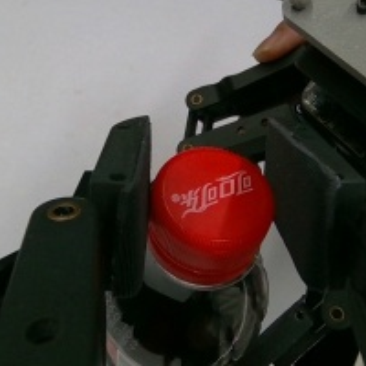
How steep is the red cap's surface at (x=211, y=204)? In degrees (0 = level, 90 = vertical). 7 degrees
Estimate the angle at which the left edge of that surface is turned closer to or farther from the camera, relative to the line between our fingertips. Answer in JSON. {"direction": "closer", "degrees": 4}
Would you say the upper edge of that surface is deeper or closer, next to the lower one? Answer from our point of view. Deeper
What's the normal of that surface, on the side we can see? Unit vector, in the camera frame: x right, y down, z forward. x=0.07, y=-0.45, z=-0.89
